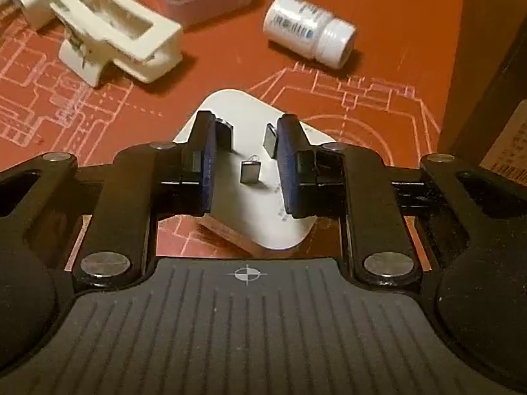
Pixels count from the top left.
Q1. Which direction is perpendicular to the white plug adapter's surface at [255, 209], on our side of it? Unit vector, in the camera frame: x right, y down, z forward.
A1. (0.02, -0.22, -0.98)

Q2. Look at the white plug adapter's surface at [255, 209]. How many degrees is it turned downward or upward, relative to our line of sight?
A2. 11° up.

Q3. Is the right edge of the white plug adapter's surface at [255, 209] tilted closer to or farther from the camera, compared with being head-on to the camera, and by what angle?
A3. 0°.

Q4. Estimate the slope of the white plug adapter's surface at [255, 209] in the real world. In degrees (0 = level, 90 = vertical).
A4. 8°.

